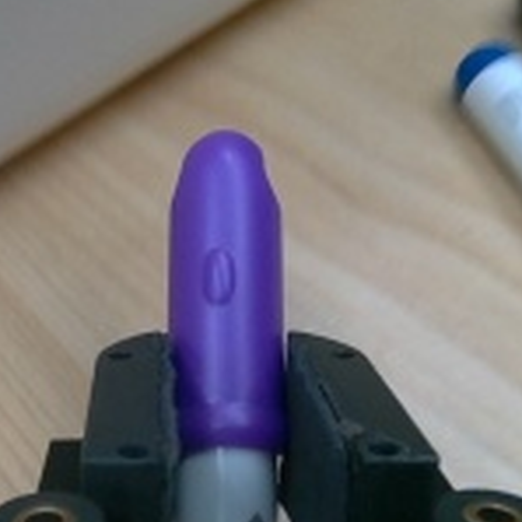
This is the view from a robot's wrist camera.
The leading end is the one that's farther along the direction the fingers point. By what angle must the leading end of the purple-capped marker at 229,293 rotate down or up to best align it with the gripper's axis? Turn it 55 deg down.
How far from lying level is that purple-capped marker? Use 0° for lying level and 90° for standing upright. 13 deg.
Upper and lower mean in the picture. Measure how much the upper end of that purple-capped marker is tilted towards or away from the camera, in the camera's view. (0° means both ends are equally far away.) 22 deg away from the camera.
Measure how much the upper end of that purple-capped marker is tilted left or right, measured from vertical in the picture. 1 deg right.
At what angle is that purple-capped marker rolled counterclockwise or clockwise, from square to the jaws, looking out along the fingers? 3 deg clockwise.
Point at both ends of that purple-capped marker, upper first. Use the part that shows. 233,131 and 225,450
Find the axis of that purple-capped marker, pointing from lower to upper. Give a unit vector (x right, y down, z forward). [0.00, -0.92, 0.40]
